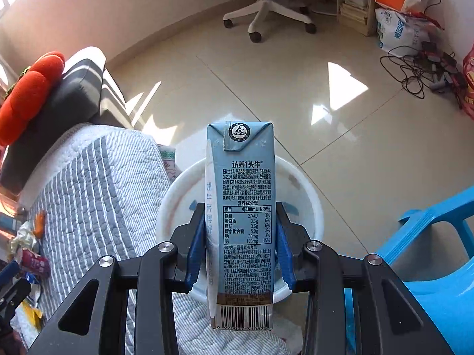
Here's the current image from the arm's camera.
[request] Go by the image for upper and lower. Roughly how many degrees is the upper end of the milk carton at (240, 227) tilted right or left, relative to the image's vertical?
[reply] 0°
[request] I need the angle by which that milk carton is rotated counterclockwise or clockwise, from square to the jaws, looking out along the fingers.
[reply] 0°
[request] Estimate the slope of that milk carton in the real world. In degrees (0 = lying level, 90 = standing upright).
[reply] 19°
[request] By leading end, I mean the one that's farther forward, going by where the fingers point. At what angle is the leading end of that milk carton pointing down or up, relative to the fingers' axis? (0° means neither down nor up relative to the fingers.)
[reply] 64° up
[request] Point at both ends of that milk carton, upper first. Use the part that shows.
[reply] (240, 121) and (240, 331)
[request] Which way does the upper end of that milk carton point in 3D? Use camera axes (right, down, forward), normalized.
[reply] (0.00, -1.00, 0.09)
